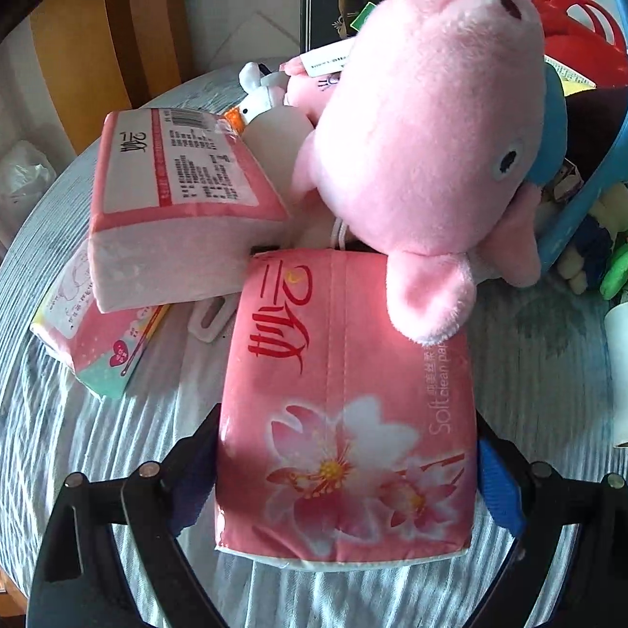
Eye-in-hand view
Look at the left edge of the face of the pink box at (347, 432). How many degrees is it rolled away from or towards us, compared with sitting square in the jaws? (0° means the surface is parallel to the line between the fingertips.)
towards by 2°

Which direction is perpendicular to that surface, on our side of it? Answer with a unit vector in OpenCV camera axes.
[-0.04, -0.41, -0.91]

